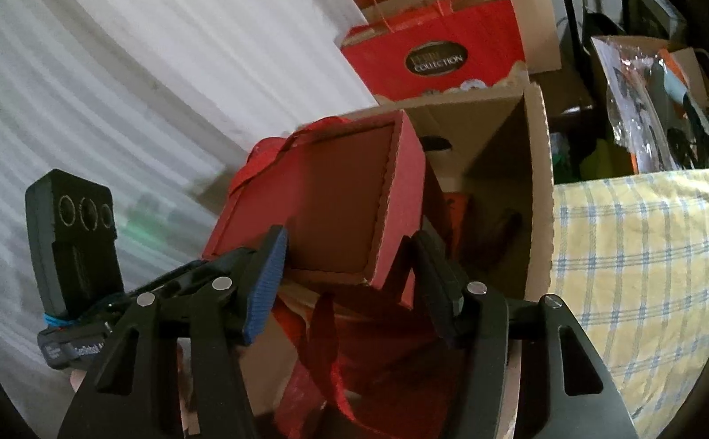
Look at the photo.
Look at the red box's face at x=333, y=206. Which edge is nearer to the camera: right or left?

The right edge

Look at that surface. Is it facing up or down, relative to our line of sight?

Up

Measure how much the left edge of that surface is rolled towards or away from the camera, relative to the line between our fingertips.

Away from the camera by 32°

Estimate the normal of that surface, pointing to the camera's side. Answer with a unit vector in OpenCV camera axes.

x=-0.51, y=-0.41, z=-0.75

